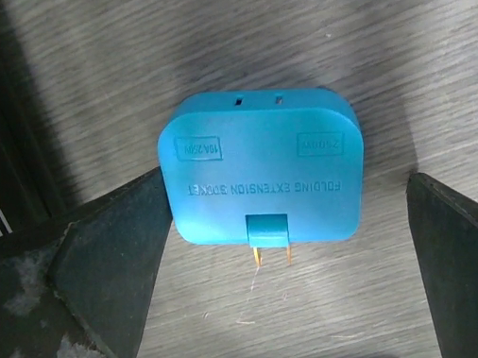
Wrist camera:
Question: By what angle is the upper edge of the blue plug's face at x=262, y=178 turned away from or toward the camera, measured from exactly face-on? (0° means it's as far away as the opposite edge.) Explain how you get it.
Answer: Normal (right, down, forward): (-0.13, 0.50, -0.85)
Result: Toward the camera by 30°.

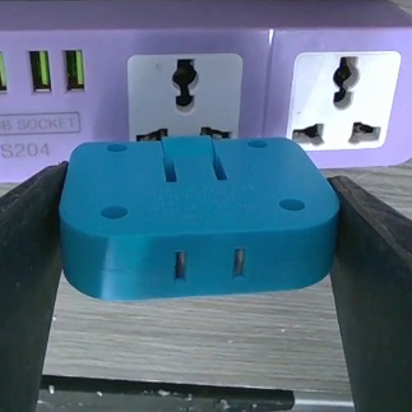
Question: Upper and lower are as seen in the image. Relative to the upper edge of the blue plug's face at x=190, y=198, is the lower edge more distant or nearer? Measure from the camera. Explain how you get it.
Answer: Normal (right, down, forward): (0.03, -0.83, -0.55)
Result: Nearer.

